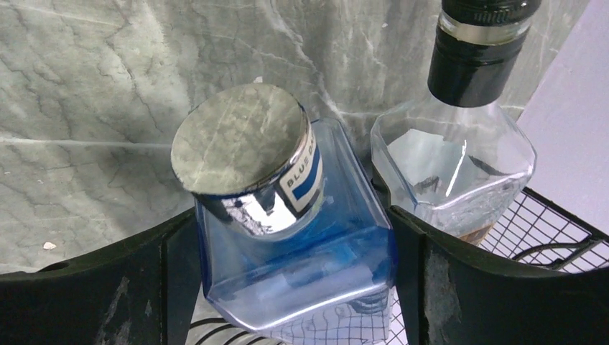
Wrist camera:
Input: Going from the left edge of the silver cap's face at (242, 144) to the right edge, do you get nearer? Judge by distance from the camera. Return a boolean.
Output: true
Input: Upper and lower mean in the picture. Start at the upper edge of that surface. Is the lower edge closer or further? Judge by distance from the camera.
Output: closer
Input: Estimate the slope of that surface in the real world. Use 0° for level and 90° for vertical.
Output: 83 degrees
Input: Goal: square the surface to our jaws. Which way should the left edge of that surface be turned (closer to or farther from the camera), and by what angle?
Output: turn it closer to the camera by 8 degrees
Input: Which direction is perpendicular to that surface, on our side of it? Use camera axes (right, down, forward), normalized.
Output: (-0.16, -0.51, -0.85)
